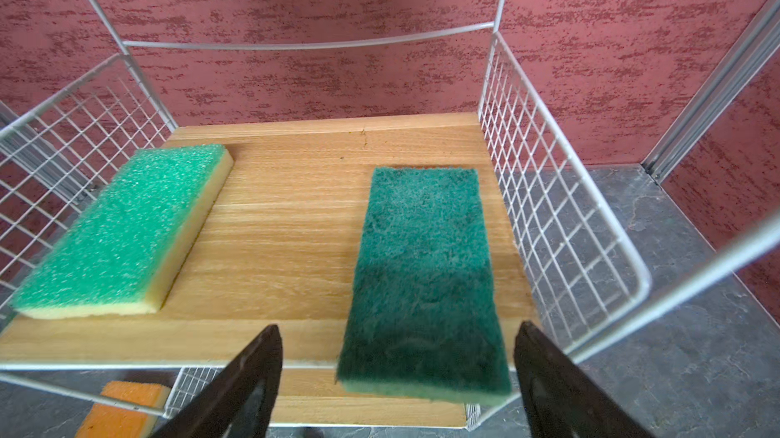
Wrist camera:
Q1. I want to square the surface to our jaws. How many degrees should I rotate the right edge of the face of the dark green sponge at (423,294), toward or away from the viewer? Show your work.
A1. Normal (right, down, forward): x=-0.10, y=-0.61, z=-0.79
Line between the fingertips: x=1.00, y=0.00, z=-0.01
Result: turn it 5° away from the viewer

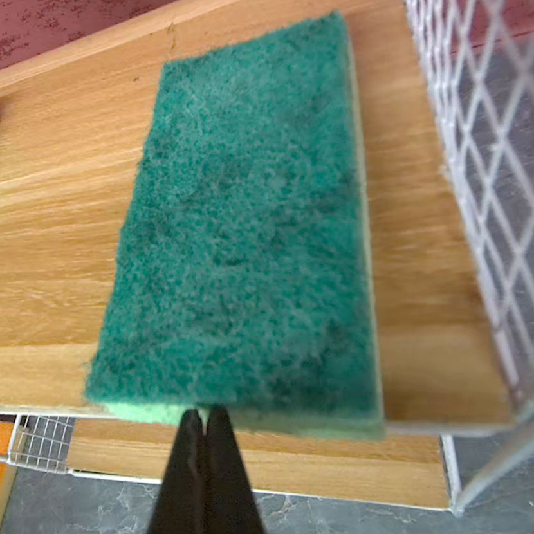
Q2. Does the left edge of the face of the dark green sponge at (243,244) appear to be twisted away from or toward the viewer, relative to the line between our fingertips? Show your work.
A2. Normal (right, down, forward): x=-0.30, y=-0.43, z=-0.85
Line between the fingertips: x=0.99, y=-0.02, z=0.16
Result: away

